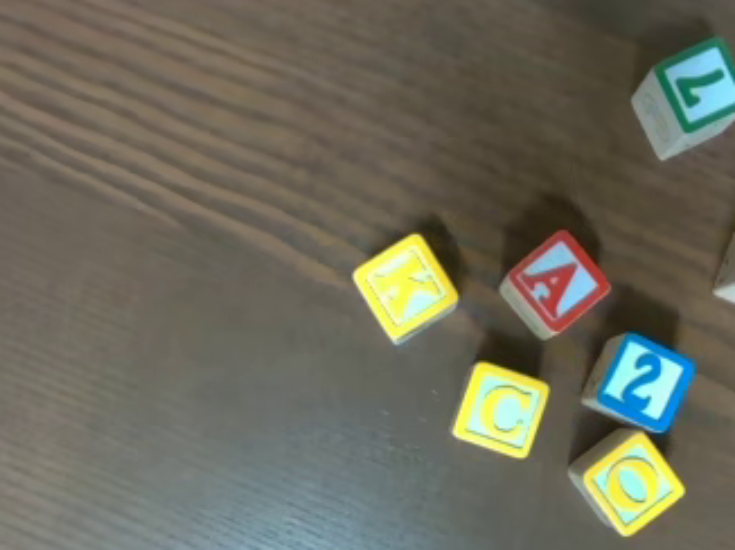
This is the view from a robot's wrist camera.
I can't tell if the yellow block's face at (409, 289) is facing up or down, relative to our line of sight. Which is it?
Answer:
up
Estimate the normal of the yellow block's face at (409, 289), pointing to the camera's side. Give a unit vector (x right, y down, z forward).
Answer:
(-0.06, -0.16, -0.99)
